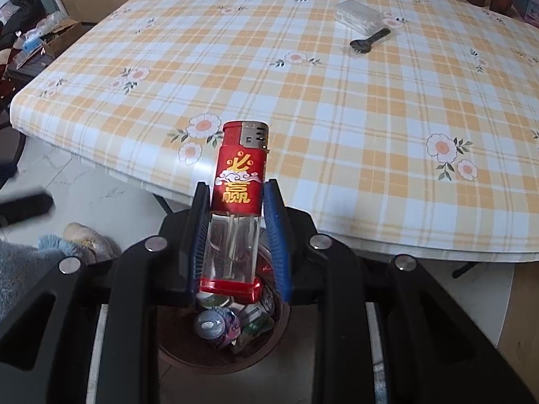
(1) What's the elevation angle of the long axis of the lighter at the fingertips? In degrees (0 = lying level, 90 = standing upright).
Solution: 15 degrees
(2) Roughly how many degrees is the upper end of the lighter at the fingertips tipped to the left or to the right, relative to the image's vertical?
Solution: to the right by 6 degrees
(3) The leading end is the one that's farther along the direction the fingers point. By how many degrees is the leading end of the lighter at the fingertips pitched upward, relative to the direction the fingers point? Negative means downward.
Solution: 48
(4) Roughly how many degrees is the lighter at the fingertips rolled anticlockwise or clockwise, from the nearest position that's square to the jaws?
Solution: clockwise by 8 degrees
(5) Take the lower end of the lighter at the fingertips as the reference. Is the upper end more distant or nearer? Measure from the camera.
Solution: more distant
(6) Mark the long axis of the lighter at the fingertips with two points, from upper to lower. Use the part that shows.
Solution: (245,120) and (226,301)
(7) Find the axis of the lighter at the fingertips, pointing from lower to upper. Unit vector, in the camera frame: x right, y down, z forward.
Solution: [0.06, -0.98, 0.20]
